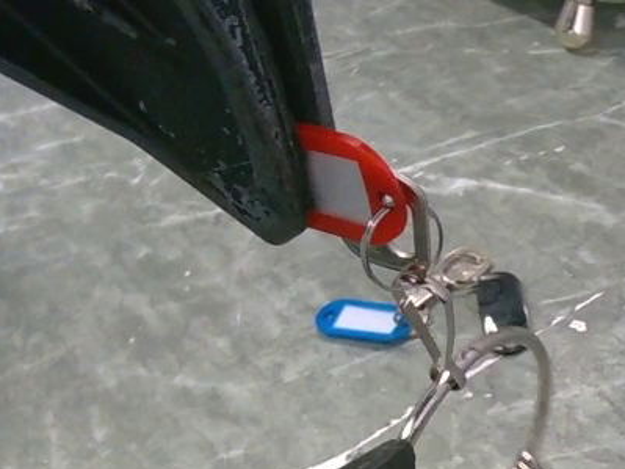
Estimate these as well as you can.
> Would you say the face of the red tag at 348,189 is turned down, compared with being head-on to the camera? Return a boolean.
True
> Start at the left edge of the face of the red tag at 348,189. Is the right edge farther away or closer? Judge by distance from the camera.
Closer
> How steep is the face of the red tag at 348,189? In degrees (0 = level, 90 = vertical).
79°
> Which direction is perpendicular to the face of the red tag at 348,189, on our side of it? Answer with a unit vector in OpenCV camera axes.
(-0.54, 0.56, -0.62)
